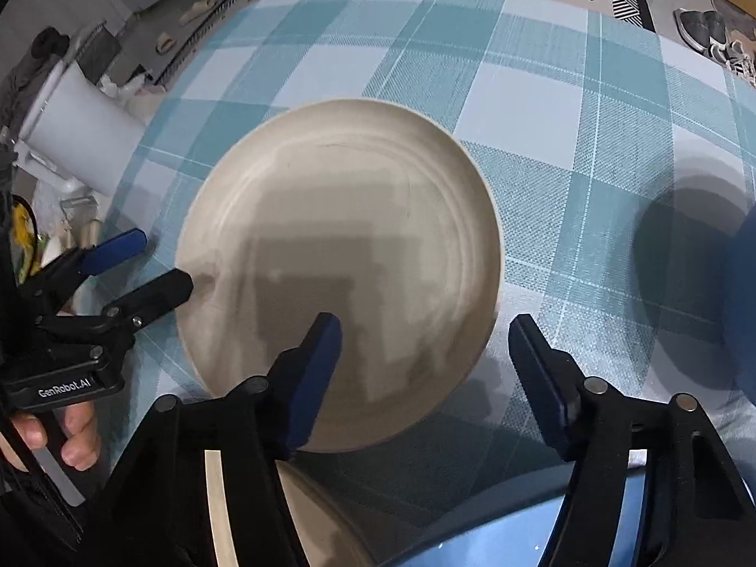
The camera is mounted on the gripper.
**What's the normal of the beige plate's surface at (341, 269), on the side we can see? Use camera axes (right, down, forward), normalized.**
(-0.28, -0.16, -0.95)

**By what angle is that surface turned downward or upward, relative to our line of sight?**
13 deg up

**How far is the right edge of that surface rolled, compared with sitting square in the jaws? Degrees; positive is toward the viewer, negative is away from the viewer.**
9

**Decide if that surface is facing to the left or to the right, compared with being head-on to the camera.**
left

